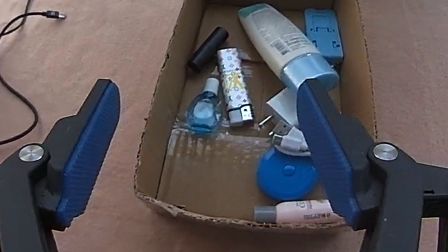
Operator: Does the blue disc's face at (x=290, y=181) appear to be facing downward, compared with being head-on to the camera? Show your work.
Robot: Normal (right, down, forward): (-0.04, -0.36, -0.93)
Result: Nope.
